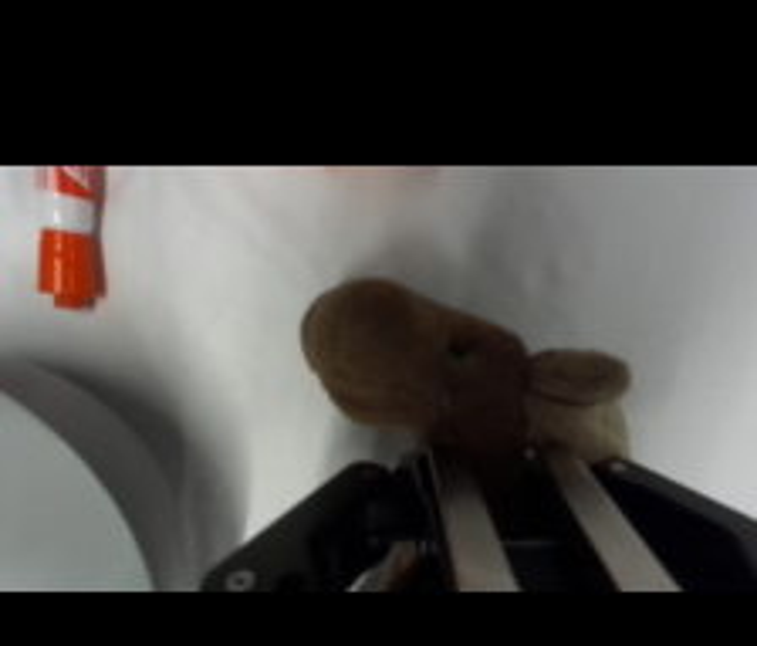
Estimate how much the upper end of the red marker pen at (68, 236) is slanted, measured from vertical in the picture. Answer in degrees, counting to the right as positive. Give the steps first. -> Ends: upper (67, 161); lower (69, 306)
Result: -1
